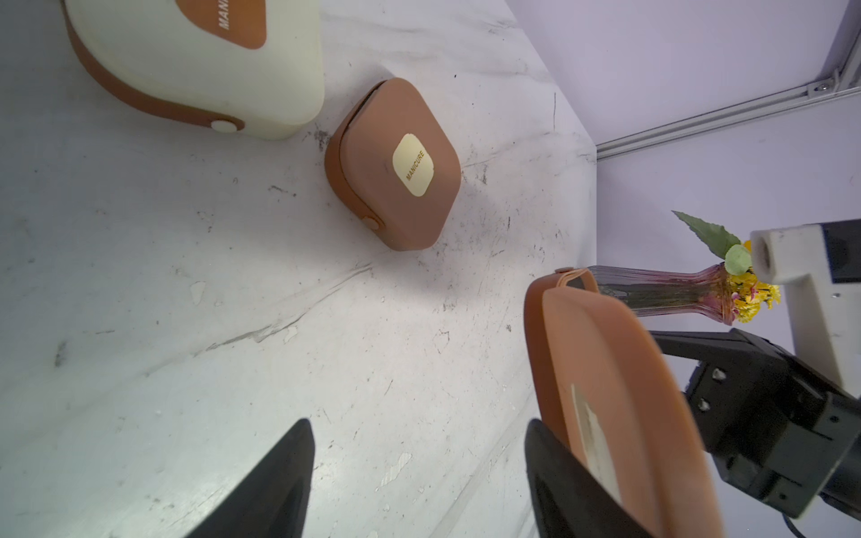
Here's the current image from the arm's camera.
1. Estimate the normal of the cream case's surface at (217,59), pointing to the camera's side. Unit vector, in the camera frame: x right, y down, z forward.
x=0.73, y=-0.04, z=-0.68
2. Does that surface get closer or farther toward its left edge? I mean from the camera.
Closer.
